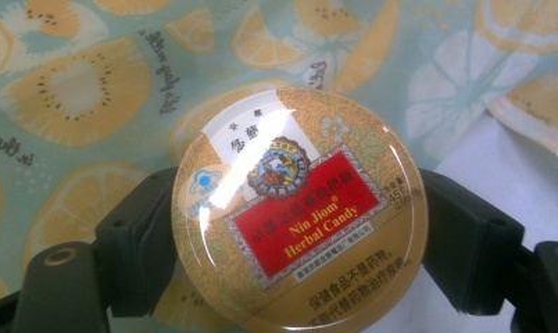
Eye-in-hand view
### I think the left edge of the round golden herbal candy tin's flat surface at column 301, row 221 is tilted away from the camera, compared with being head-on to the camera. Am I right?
nope

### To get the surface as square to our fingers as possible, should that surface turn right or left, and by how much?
turn it 2° left

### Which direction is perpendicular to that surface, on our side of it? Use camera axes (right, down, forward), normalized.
(0.08, -0.13, -0.99)

